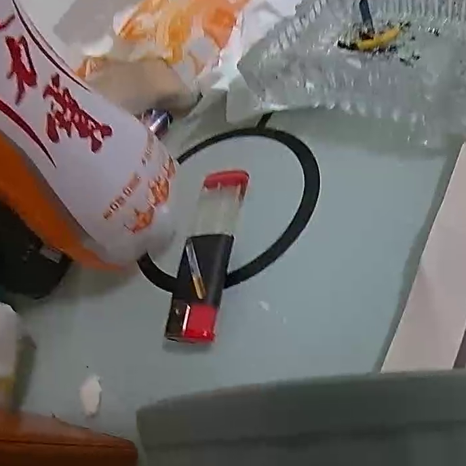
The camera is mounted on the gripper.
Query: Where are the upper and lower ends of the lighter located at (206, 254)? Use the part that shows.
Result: (230, 168) and (187, 342)
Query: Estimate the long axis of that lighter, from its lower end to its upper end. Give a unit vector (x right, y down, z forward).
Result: [0.17, -0.83, 0.53]
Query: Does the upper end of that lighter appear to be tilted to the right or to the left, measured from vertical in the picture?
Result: to the right
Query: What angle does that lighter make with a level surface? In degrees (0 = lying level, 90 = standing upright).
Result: 3°
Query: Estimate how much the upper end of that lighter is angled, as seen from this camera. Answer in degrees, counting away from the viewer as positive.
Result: 30
